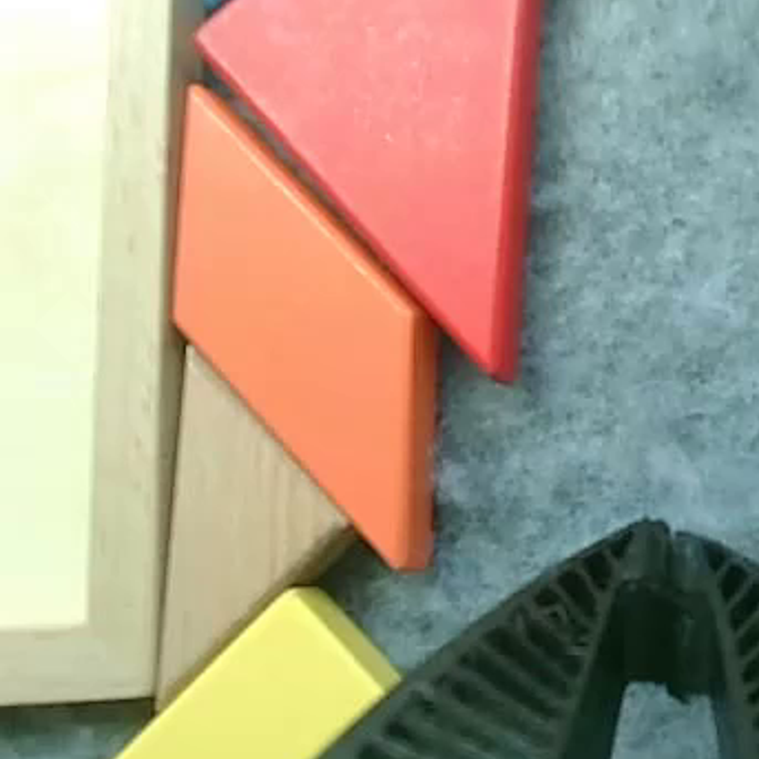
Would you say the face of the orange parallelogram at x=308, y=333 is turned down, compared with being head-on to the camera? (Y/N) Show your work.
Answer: Normal (right, down, forward): [-0.43, -0.14, -0.89]
Result: N
